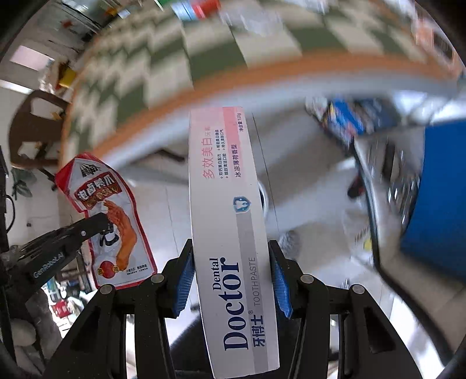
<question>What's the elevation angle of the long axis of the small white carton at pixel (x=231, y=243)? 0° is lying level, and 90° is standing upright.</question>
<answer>11°</answer>
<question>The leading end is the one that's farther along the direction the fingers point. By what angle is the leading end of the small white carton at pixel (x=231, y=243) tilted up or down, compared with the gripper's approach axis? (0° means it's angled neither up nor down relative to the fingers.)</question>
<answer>Up by 59°</answer>
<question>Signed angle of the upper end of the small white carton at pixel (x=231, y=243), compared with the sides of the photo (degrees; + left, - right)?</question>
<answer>8</answer>
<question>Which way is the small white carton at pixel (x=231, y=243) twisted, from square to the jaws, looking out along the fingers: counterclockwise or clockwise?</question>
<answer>Counterclockwise</answer>
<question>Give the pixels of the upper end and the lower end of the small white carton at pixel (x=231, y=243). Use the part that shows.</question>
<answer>(x=214, y=106) and (x=250, y=376)</answer>
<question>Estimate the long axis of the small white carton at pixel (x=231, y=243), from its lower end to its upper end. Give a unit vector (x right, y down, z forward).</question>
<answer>x=-0.13, y=-0.94, z=0.32</answer>
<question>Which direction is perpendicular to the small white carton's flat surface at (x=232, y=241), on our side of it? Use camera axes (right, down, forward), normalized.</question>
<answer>x=0.03, y=-0.33, z=-0.94</answer>
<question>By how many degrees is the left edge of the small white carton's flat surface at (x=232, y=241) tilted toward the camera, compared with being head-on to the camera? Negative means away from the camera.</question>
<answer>2</answer>
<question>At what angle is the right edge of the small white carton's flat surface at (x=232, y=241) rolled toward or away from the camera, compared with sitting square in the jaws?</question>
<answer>Away by 1°</answer>
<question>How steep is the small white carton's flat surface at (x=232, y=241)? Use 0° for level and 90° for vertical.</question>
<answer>22°</answer>
